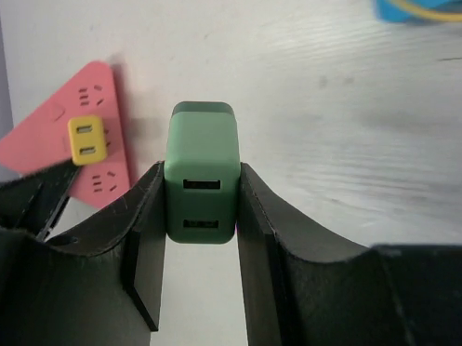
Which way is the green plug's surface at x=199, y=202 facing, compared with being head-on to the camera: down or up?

down

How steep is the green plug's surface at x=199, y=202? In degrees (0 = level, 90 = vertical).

47 degrees

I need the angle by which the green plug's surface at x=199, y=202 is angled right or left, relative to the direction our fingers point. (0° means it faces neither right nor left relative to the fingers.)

left by 1 degree

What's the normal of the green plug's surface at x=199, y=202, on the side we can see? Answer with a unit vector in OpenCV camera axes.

x=0.04, y=0.50, z=-0.86

